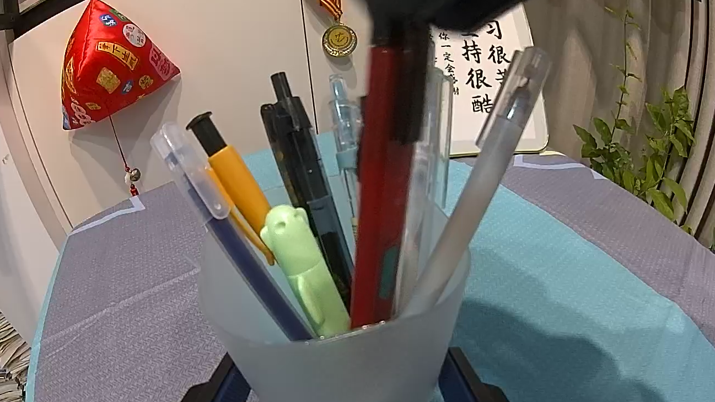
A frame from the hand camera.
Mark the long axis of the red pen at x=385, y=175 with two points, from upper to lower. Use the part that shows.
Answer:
x=400, y=23 and x=365, y=328
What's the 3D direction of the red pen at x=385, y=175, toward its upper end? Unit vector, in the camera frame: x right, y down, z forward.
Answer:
x=0.08, y=-0.92, z=-0.39
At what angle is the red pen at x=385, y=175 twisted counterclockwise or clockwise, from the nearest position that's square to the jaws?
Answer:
Clockwise by 3°
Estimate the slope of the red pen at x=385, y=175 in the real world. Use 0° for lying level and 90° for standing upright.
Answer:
79°
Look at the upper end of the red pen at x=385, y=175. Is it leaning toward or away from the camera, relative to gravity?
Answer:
Away from the camera
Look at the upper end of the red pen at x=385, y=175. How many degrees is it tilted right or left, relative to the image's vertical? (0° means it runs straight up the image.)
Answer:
Right by 7°
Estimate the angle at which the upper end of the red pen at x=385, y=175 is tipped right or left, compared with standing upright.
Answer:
Right by 7°
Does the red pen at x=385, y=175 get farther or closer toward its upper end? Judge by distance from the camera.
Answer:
Closer
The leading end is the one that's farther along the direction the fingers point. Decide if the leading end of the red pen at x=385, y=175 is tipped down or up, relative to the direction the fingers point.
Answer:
Down
